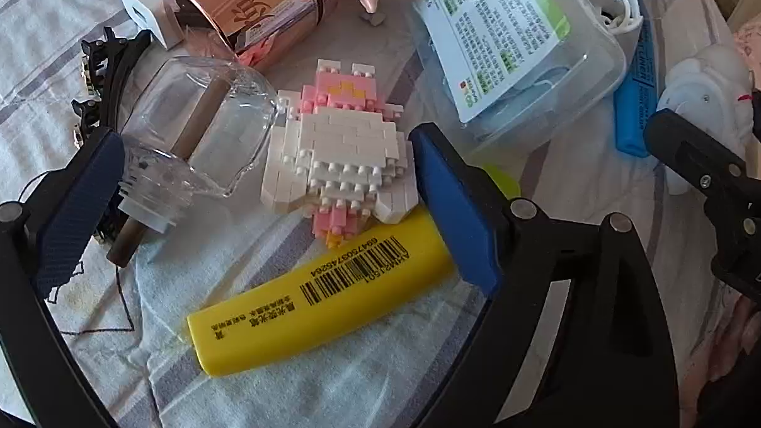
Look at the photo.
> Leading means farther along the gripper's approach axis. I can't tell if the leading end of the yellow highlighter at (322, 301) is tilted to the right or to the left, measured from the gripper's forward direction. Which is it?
to the right
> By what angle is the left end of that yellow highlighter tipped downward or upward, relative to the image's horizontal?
26 degrees downward
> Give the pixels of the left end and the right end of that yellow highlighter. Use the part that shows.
(194, 350) and (441, 232)
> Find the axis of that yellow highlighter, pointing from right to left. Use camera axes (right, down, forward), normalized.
[-0.84, 0.49, -0.22]
